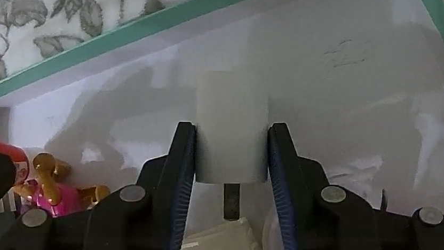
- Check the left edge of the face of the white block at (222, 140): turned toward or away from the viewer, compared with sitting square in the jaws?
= away
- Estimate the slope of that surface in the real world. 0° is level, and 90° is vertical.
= 6 degrees
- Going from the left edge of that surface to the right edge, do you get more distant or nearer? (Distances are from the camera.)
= nearer
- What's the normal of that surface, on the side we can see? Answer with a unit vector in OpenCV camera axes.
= (-0.22, -0.02, -0.98)
